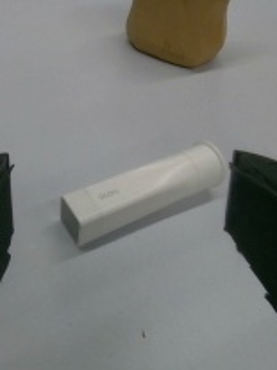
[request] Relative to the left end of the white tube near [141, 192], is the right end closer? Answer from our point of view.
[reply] no
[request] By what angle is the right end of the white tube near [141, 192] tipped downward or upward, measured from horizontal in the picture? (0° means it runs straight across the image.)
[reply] 23 degrees up
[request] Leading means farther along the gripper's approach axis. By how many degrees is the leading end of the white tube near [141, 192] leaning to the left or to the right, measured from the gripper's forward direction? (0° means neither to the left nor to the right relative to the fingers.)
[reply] 63 degrees right
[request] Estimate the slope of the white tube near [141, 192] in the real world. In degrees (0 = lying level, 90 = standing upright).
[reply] 3 degrees
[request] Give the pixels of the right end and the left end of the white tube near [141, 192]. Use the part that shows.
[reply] [222, 158] and [64, 225]
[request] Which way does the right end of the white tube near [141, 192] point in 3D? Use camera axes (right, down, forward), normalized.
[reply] x=0.81, y=-0.34, z=0.47
